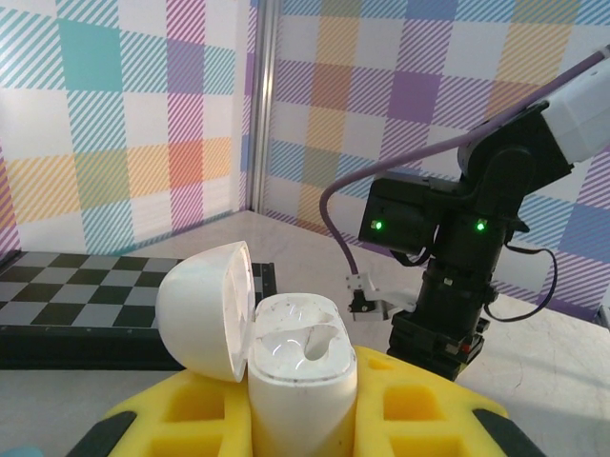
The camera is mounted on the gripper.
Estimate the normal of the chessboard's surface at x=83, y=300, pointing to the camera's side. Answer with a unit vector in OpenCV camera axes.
x=0.12, y=-0.92, z=-0.37
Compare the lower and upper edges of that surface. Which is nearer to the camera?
Lower.
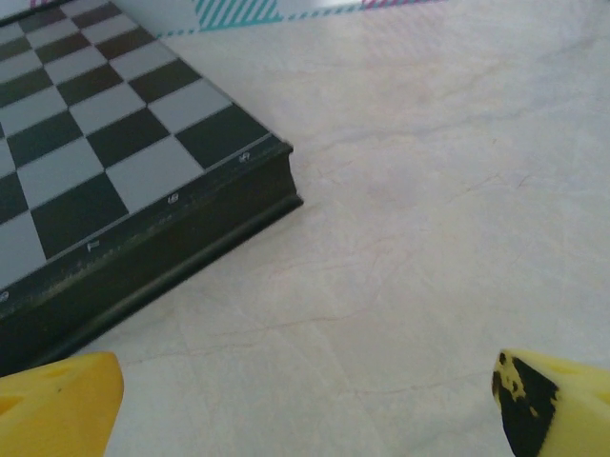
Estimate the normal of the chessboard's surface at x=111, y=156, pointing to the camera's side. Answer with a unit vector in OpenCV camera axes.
x=-0.13, y=-0.61, z=-0.79
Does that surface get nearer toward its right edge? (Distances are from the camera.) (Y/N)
Y
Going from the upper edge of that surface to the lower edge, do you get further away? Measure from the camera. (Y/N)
N
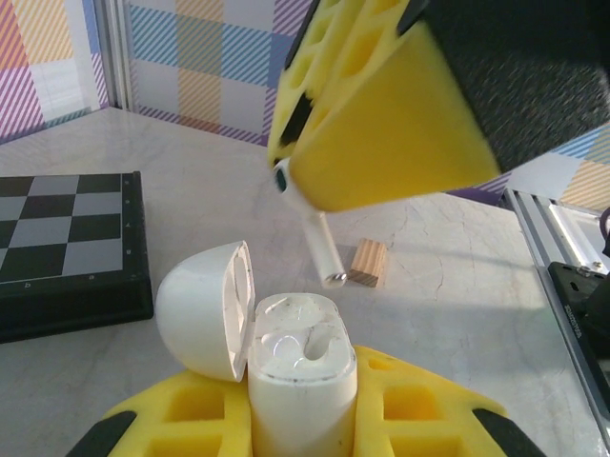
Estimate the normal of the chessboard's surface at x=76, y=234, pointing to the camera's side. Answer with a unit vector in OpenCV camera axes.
x=0.16, y=-0.82, z=-0.55
